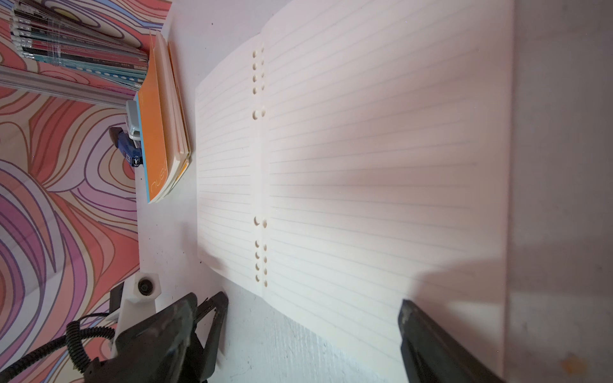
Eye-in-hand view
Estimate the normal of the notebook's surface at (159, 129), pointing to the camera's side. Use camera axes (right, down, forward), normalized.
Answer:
x=-0.64, y=0.00, z=-0.77
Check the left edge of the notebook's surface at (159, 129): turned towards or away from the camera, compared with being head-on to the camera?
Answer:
away
